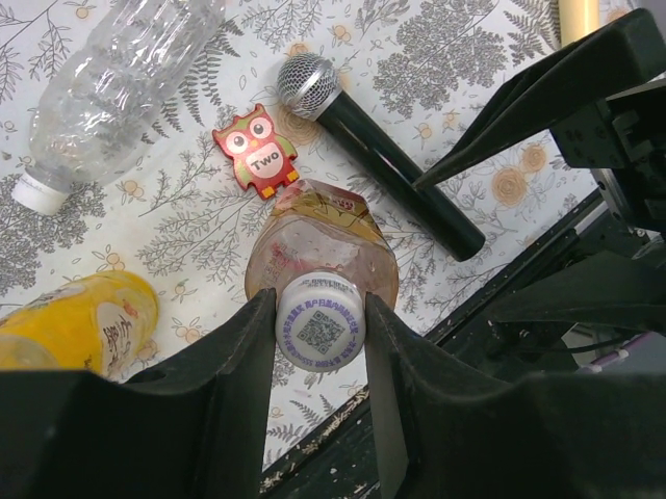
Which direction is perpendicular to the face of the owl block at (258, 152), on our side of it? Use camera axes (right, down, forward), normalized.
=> x=0.23, y=0.05, z=-0.97
